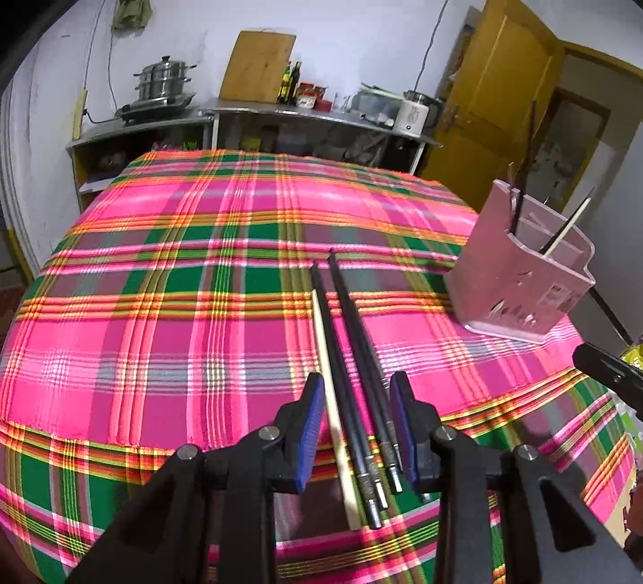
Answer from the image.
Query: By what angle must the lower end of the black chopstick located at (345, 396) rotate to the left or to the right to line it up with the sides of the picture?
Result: Turn it left by 14°
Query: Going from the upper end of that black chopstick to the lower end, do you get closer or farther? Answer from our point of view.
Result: Closer
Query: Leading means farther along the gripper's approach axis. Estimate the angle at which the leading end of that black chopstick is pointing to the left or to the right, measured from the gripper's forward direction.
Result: Left by 16°
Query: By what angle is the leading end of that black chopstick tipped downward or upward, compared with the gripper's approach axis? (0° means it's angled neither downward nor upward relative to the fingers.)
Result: Up by 34°
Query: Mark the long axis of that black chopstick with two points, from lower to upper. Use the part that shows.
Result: (381, 527) and (314, 261)
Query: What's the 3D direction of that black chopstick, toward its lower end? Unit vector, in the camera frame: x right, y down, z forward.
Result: [0.16, 0.70, -0.70]
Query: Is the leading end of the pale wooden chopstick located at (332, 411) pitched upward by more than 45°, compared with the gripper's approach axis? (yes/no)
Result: No
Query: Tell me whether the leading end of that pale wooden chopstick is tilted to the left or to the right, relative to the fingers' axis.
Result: Left
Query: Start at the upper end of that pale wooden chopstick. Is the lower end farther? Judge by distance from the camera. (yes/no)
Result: No
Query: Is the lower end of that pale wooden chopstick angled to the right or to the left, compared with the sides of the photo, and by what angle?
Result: Right by 10°
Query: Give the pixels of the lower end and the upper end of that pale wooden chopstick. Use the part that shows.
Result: (357, 529) and (313, 289)
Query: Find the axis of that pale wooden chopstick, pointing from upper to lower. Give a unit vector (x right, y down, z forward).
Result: [0.11, 0.70, -0.70]
